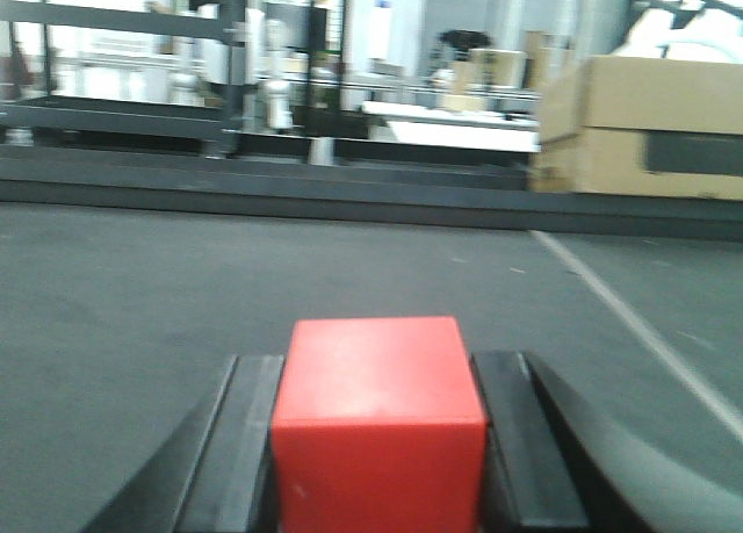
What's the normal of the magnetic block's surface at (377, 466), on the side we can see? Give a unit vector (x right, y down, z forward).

(0.01, 0.33, -0.94)

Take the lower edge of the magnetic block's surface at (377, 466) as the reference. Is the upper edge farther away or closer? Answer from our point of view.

closer

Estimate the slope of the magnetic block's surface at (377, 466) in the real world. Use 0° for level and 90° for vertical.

86°

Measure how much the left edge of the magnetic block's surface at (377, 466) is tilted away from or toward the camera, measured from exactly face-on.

1° toward

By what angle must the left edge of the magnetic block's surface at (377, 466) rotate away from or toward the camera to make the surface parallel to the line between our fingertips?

0°

